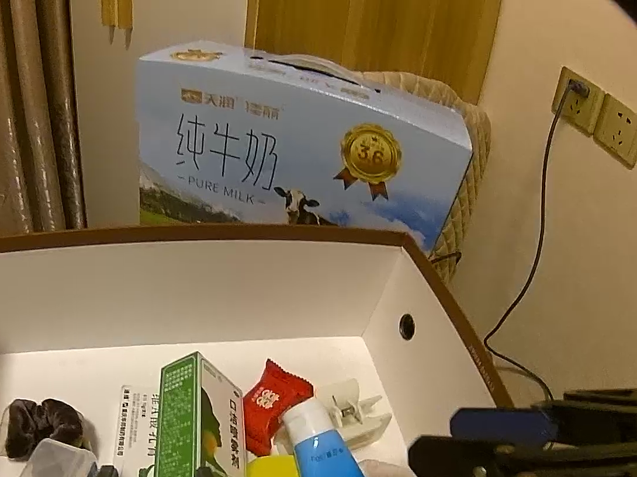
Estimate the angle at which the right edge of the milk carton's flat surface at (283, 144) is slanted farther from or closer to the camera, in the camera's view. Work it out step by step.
Normal (right, down, forward): (-0.24, 0.45, -0.86)
Result: 17° closer to the camera
